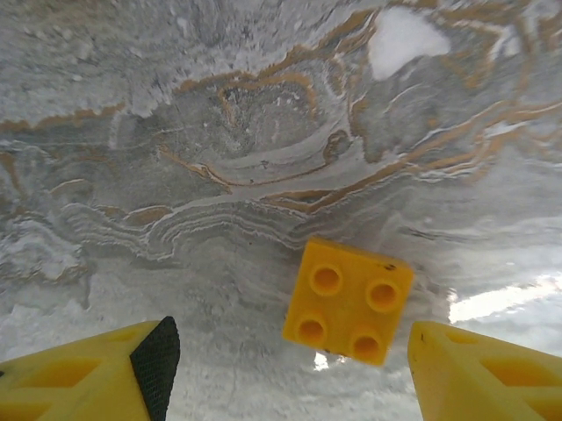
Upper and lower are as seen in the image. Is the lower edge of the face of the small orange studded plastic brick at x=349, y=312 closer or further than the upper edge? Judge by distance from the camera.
further
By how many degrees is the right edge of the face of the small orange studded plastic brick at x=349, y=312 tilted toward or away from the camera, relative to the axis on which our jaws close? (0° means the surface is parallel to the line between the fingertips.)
8° toward the camera
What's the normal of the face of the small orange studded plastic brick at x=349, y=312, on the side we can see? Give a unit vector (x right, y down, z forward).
(-0.16, 0.19, -0.97)
